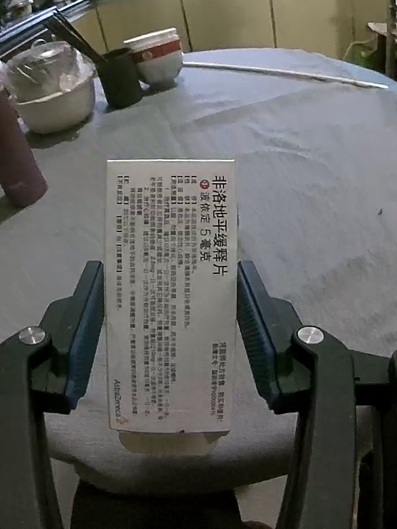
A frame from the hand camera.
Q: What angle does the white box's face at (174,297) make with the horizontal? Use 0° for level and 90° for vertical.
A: 42 degrees
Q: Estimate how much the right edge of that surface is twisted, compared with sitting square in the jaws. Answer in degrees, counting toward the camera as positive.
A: 3
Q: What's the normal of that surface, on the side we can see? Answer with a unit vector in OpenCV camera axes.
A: x=0.06, y=0.04, z=-1.00
